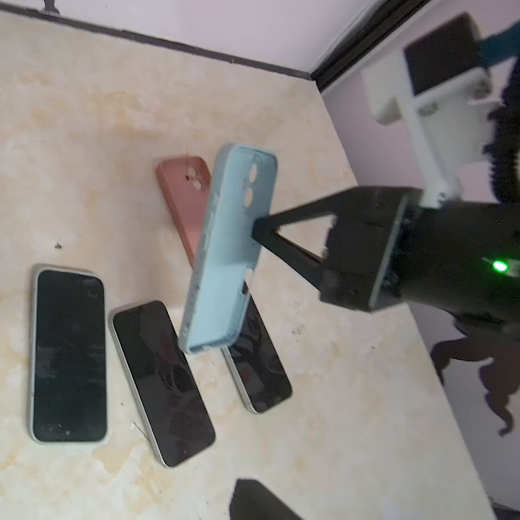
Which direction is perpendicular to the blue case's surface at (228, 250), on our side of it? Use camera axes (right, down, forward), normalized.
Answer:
[0.85, 0.20, -0.48]
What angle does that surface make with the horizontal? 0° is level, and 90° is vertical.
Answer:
35 deg
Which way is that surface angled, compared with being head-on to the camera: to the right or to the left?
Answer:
to the right
